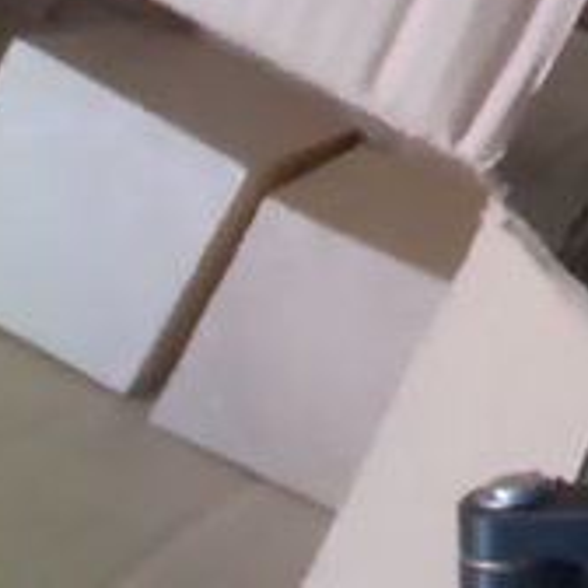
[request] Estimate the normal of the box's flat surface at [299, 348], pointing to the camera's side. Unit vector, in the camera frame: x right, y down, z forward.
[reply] x=-0.40, y=0.20, z=-0.89
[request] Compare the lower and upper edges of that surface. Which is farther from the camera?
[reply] The lower edge
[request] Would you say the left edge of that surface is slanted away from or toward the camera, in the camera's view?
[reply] Away from the camera
